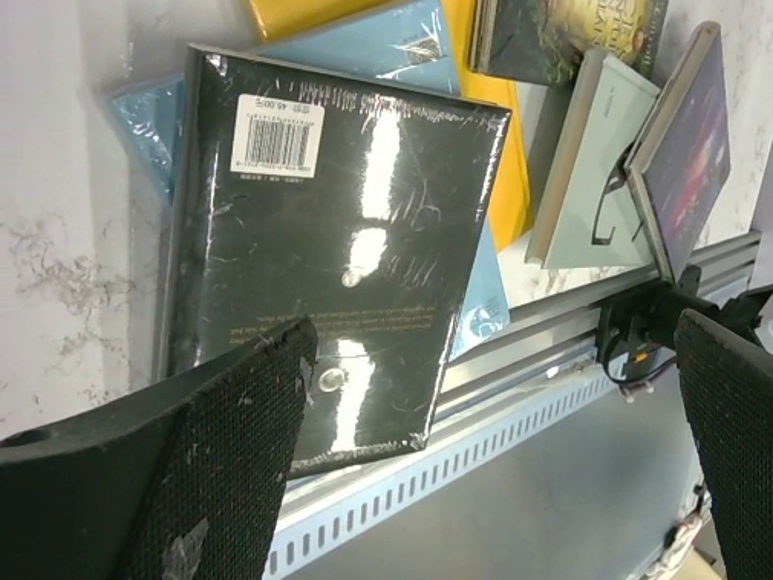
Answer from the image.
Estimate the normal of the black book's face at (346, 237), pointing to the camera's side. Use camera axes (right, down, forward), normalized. x=0.45, y=0.43, z=-0.78
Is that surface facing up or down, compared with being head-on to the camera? down
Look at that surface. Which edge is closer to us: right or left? left
